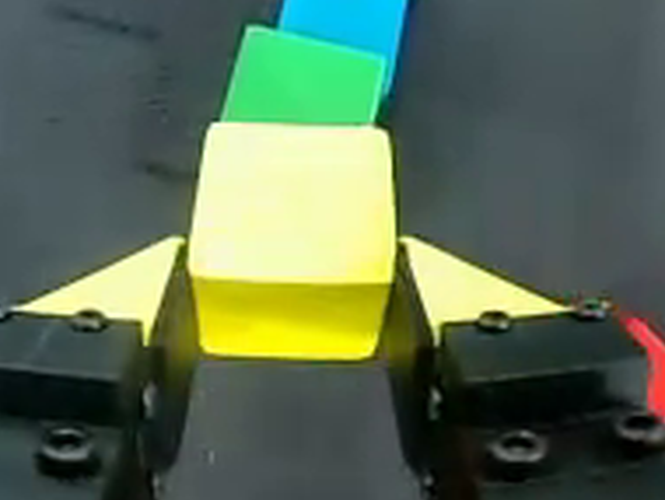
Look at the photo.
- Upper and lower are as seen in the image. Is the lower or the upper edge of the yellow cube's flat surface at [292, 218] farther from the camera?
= upper
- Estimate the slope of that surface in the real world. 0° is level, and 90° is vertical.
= 31 deg
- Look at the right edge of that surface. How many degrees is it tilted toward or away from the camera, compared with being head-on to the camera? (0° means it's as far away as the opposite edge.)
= away by 2 deg
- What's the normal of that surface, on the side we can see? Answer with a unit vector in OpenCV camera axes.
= [0.07, -0.50, -0.86]
